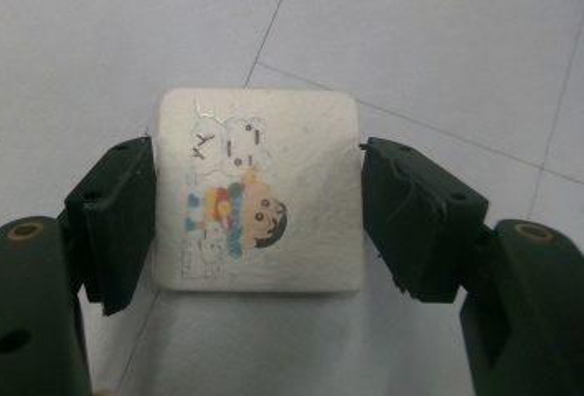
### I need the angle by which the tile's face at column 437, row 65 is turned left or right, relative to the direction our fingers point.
1° left

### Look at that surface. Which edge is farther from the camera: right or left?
Right

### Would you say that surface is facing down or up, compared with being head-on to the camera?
Up

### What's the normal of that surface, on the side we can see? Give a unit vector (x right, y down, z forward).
x=0.14, y=-0.14, z=-0.98

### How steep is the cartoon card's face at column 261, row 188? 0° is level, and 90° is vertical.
2°

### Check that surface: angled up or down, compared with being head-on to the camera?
Up

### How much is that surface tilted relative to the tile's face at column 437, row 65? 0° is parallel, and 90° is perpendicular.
3°

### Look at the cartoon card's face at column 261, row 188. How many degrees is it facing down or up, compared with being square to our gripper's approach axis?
27° up

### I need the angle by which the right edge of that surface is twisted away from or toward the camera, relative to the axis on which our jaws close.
1° away

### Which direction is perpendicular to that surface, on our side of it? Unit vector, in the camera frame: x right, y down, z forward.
x=0.18, y=-0.17, z=-0.97

